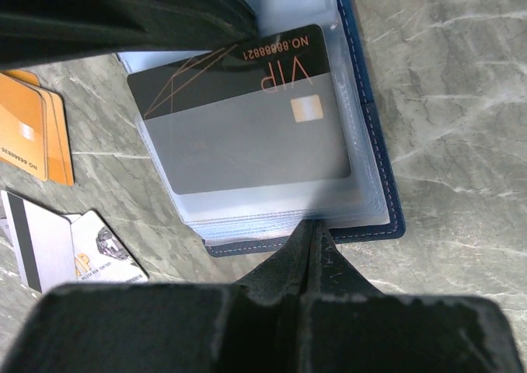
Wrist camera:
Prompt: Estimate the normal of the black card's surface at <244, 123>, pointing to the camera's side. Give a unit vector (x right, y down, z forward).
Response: (-0.38, 0.41, -0.83)

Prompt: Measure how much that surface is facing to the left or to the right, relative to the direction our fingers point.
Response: Left by 13 deg

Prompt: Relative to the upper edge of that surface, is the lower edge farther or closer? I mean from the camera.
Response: Farther

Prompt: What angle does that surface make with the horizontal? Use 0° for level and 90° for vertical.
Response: 4 deg

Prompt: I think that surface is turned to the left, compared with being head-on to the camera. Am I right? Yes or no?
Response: Yes

